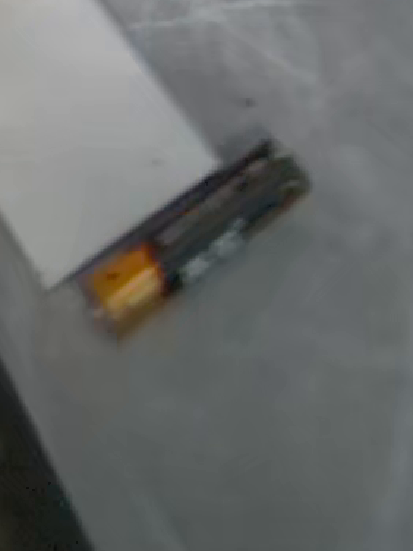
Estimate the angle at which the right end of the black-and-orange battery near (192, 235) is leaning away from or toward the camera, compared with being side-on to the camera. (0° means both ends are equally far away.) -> 14 degrees away from the camera
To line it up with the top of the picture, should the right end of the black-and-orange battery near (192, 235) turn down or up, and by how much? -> Turn it 38 degrees down
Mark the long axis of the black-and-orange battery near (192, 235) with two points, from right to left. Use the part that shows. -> (292, 156) and (94, 313)
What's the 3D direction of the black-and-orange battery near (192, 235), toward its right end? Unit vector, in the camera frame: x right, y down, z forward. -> x=0.77, y=-0.59, z=0.23
